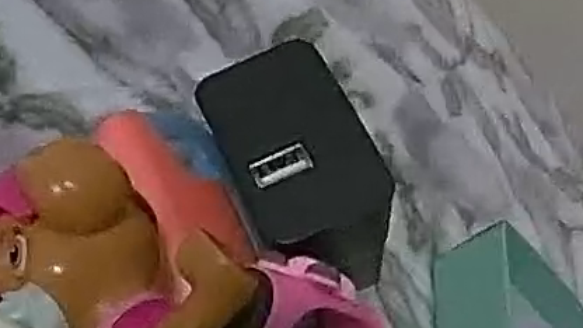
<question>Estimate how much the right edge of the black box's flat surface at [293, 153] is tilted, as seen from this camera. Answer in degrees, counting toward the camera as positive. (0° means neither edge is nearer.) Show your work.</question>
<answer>Normal (right, down, forward): (-0.08, -0.47, -0.88)
Result: 5</answer>
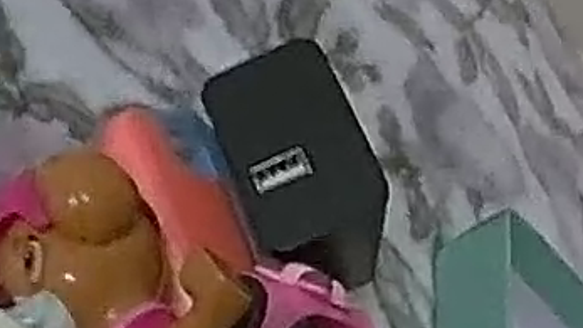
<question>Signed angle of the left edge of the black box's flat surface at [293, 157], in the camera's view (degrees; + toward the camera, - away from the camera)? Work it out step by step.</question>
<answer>Normal (right, down, forward): (-0.07, -0.41, -0.91)
Result: -5</answer>
